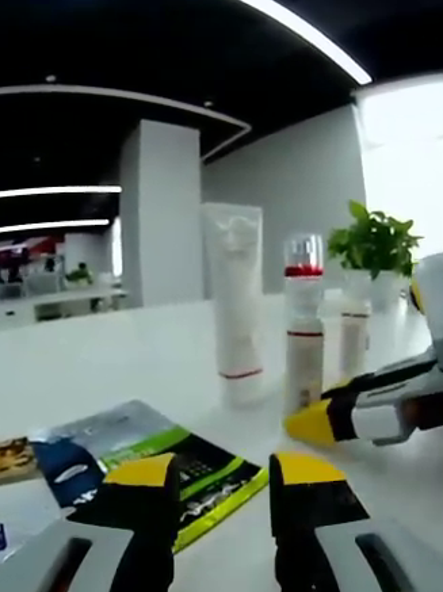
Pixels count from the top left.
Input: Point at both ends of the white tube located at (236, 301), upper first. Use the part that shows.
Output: (230, 201) and (240, 402)
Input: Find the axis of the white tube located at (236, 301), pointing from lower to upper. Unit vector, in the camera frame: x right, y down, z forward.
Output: [-0.06, -1.00, -0.06]
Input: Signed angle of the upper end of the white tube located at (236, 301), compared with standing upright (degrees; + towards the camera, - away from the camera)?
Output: -2
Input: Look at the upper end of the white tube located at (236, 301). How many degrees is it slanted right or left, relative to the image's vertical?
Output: Left by 3 degrees.
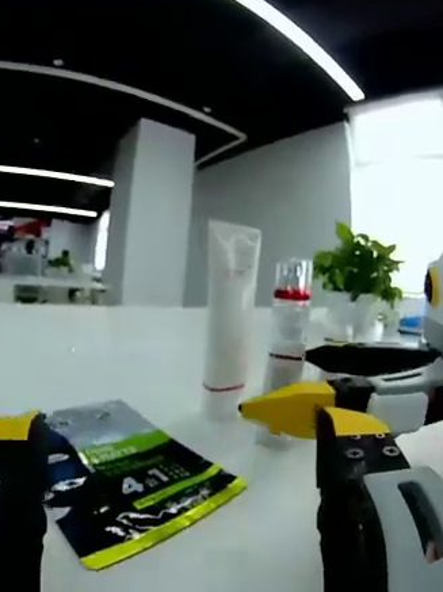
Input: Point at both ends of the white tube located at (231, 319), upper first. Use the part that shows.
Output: (236, 221) and (220, 417)
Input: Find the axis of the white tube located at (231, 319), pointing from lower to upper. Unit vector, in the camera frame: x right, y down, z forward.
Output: [0.07, -1.00, -0.02]
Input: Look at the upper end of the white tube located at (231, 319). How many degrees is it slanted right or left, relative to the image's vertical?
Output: Right by 5 degrees.
